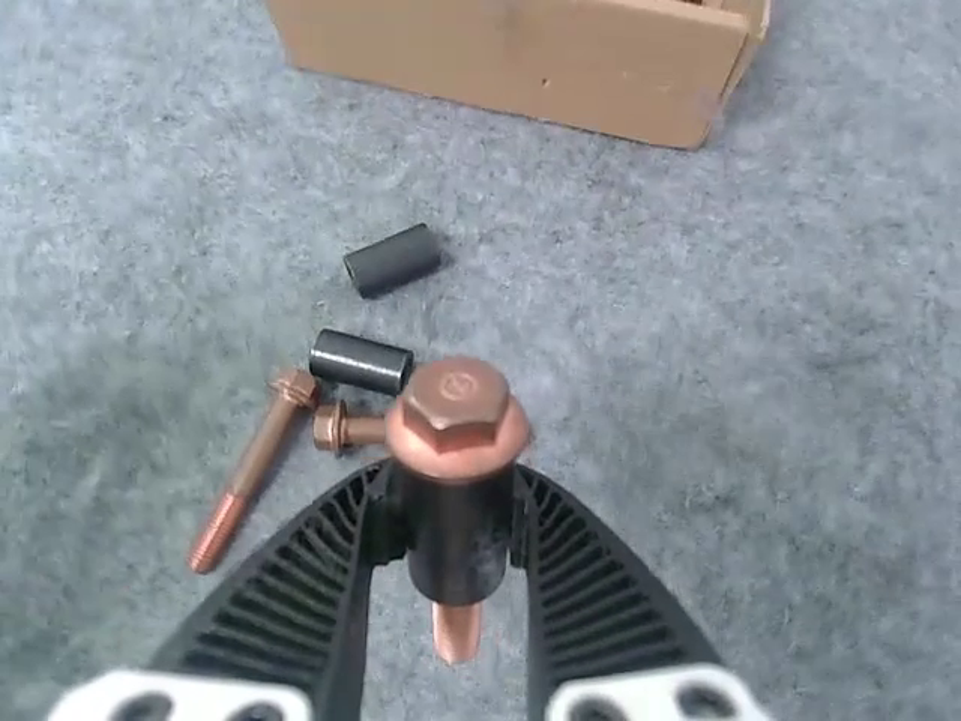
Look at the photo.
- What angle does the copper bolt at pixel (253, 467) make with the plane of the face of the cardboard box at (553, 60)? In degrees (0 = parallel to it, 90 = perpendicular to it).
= 79°.
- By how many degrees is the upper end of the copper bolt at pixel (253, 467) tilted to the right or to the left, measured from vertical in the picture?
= Right by 28°.
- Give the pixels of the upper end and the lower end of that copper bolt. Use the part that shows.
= (304, 371) and (197, 572)
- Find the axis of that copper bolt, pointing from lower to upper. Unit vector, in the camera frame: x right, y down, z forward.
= x=0.42, y=-0.89, z=0.20
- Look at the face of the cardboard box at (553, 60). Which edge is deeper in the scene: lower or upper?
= Lower.
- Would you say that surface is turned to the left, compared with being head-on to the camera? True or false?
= True.
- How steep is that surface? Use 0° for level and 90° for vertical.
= 89°.
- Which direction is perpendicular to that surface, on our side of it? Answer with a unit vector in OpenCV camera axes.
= x=-0.26, y=0.91, z=-0.32
